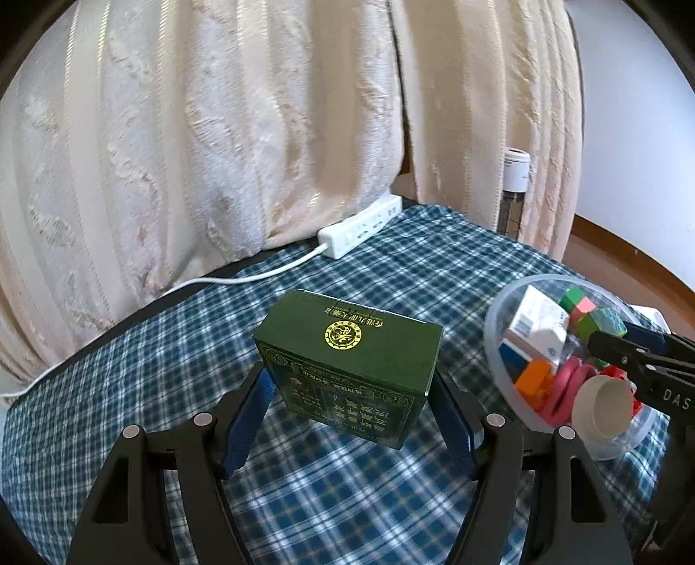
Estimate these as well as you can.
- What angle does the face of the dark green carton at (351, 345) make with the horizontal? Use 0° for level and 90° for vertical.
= 9 degrees.
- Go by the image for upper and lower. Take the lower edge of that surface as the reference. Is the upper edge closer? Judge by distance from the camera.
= No.
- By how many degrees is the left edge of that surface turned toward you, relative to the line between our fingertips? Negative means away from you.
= -4
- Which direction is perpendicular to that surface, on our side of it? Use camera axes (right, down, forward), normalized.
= (-0.05, -0.71, -0.70)
